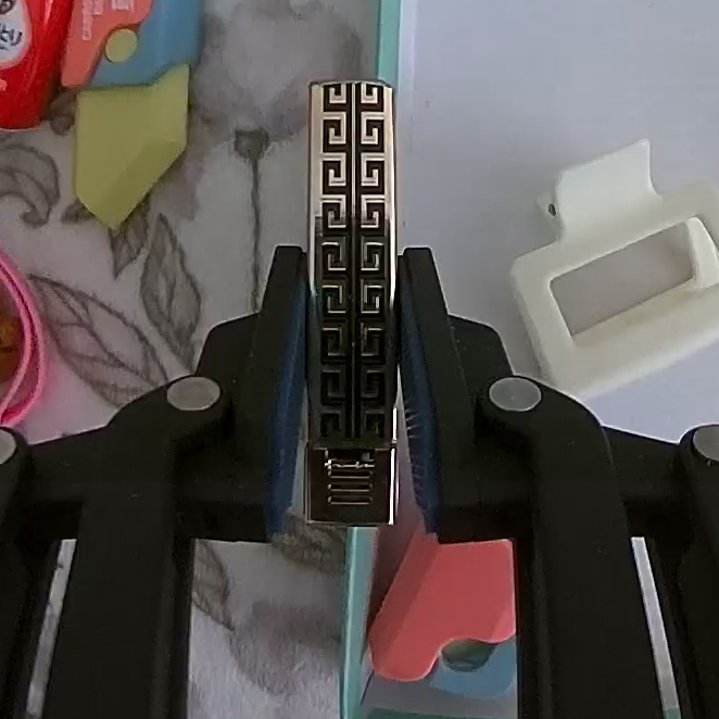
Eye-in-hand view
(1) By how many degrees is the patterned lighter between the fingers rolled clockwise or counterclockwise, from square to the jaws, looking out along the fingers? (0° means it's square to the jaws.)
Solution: CW by 1 deg
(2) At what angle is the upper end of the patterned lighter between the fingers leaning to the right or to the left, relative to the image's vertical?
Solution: right by 1 deg
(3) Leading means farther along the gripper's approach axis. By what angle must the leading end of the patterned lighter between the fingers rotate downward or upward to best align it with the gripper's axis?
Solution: turn it down by 63 deg
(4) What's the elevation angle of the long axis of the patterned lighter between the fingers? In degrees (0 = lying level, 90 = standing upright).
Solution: 7 deg
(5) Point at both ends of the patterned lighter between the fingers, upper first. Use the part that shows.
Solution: (x=354, y=79) and (x=349, y=526)
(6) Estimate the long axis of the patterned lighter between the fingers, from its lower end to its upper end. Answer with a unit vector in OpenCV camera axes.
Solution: [0.01, -0.98, -0.18]
